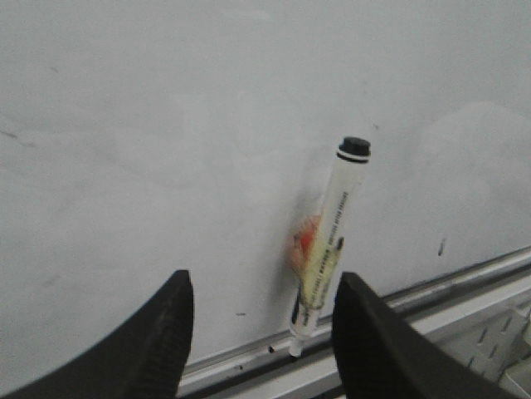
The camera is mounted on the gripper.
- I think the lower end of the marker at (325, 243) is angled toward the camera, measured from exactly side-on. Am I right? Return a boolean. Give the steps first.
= Ends: lower (293, 356); upper (356, 137)
Axis, upper to lower (right, down, forward): [-0.19, 0.88, 0.43]
Result: False
